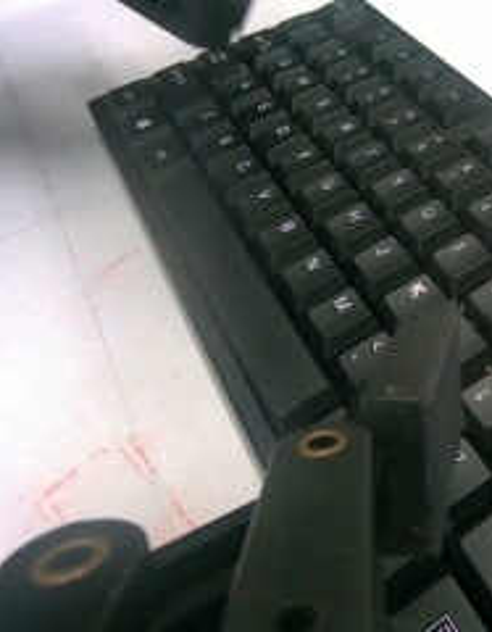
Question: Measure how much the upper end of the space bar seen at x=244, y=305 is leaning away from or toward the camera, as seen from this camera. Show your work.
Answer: Ends: upper x=171, y=176; lower x=311, y=422
Axis, lower to upper (right, down, forward): [-0.33, -0.64, 0.70]
Result: 48° away.

